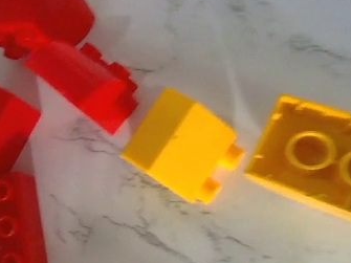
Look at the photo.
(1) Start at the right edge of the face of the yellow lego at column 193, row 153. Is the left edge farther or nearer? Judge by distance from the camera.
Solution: nearer
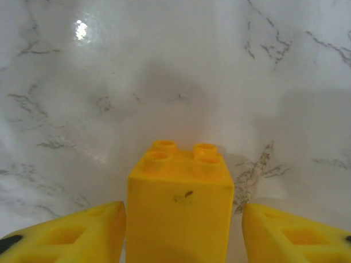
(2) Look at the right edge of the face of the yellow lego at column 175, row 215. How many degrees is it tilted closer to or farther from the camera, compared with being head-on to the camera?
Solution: closer to the camera by 7 degrees
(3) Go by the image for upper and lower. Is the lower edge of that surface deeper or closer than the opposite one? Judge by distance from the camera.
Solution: deeper
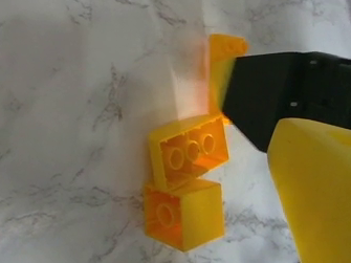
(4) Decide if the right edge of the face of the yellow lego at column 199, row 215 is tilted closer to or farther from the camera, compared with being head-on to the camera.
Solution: farther from the camera
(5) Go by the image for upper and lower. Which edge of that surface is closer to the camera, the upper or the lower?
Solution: the upper edge
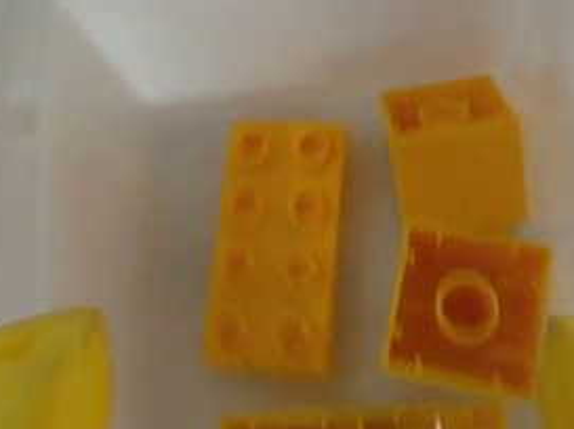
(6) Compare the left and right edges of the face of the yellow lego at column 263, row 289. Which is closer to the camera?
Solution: the right edge
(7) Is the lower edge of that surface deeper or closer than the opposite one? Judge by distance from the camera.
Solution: closer
